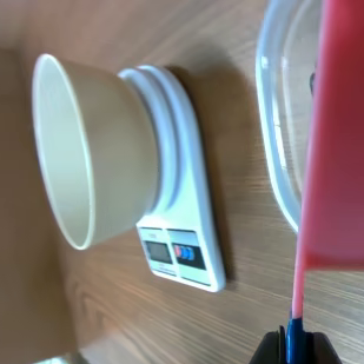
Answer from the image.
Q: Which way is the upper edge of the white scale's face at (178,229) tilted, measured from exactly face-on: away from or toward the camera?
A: toward the camera
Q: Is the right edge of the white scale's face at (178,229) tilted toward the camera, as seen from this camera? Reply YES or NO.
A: YES
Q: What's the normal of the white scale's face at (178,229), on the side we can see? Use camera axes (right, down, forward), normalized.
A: (-0.86, 0.24, -0.44)
